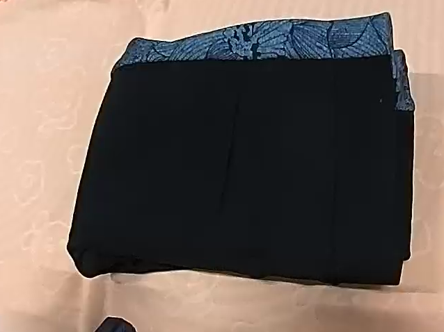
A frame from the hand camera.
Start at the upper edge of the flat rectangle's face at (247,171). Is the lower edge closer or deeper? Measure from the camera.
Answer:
closer
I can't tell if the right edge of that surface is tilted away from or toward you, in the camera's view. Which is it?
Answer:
toward me
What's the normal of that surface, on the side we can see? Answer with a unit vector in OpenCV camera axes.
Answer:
(-0.36, -0.24, -0.90)
